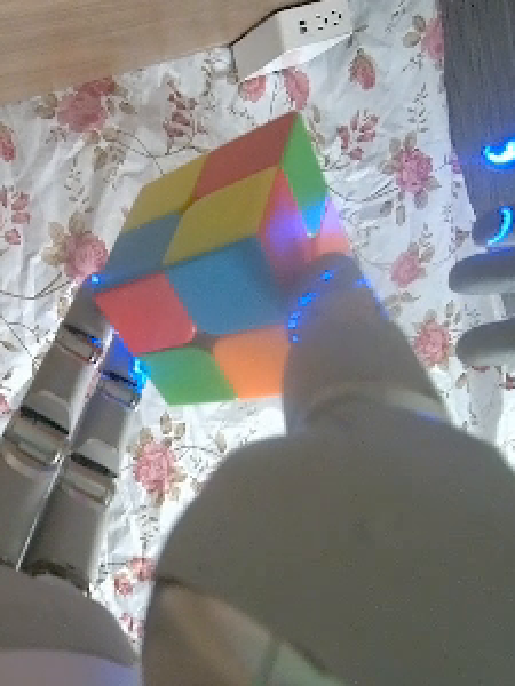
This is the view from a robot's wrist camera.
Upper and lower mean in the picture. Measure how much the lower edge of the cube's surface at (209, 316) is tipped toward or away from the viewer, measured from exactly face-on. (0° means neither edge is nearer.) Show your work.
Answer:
Normal (right, down, forward): x=-0.15, y=0.69, z=-0.71
Result: Away by 42 deg.
